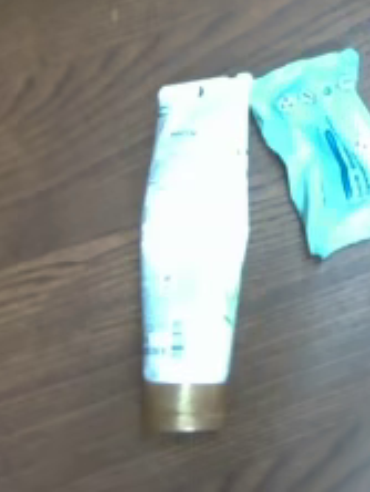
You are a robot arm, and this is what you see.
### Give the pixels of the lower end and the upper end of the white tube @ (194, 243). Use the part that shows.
(181, 431) and (207, 71)

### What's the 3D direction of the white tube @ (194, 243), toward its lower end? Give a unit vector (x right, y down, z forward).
x=-0.06, y=0.98, z=-0.19

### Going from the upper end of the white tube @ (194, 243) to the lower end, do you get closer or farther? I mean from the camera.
Closer

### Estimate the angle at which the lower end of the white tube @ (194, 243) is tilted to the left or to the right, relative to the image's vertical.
4 deg left

